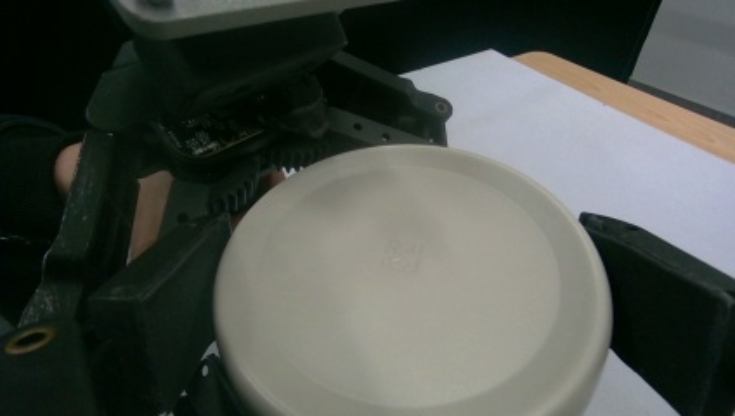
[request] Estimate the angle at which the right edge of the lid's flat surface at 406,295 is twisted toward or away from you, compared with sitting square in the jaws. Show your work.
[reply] Normal (right, down, forward): (-0.04, -0.68, -0.73)
Line between the fingertips: (1.00, 0.01, 0.01)
Result: 3° toward
